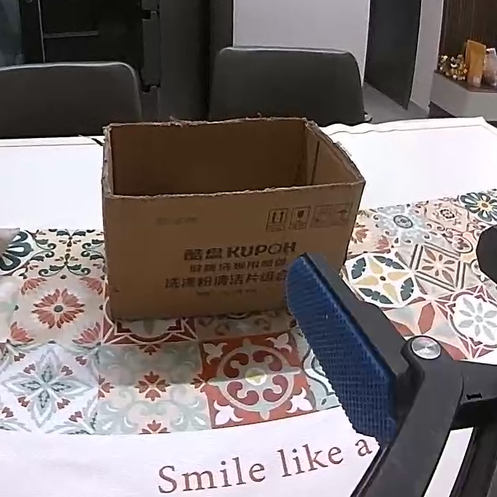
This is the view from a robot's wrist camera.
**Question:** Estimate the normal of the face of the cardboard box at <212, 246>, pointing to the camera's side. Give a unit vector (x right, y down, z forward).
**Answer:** [0.22, 0.64, -0.73]

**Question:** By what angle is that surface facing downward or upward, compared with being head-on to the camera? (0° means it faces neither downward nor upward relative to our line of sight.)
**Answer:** 40° downward

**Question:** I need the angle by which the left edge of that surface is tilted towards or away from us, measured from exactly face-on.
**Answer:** 12° towards us

